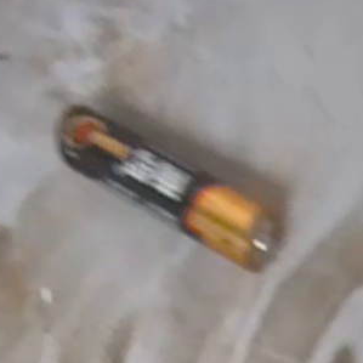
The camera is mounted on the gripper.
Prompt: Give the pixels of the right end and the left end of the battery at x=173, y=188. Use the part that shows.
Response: x=275, y=249 and x=59, y=121

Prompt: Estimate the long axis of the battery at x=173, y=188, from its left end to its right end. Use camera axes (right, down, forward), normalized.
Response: (0.73, 0.33, -0.60)

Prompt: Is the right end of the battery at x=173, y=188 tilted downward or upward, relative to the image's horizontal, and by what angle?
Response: 31 deg downward

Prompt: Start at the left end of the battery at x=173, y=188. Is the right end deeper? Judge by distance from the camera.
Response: No

